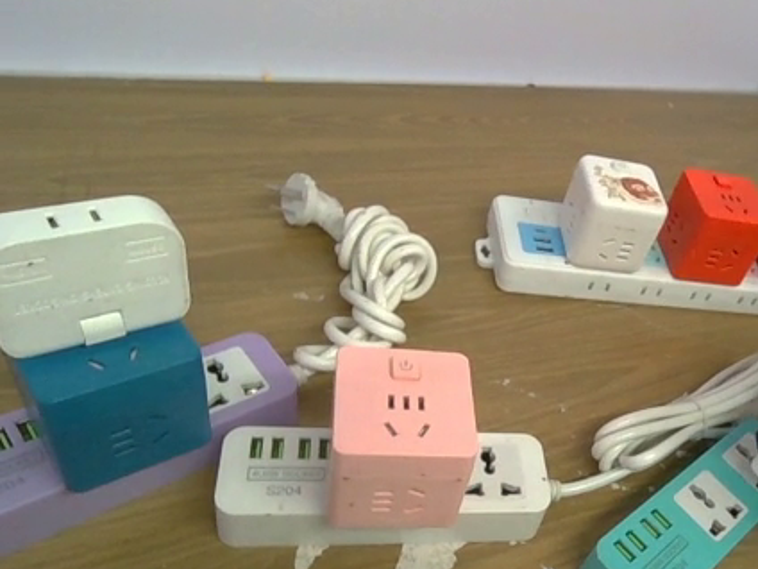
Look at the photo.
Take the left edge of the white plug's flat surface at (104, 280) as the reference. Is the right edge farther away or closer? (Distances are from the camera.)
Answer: Farther away.
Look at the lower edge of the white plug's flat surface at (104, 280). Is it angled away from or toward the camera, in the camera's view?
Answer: Away.
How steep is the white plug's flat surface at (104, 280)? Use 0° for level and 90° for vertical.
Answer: 90°.
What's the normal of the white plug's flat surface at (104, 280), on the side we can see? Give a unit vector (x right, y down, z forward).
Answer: x=0.49, y=0.62, z=-0.61
